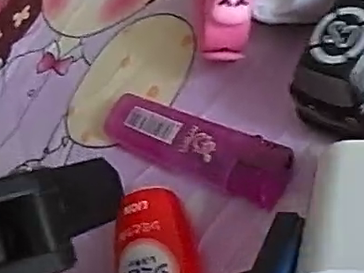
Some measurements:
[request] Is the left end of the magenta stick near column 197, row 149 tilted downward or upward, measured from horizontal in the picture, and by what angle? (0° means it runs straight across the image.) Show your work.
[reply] Ends: left column 108, row 112; right column 288, row 184
Result: 22 degrees up.
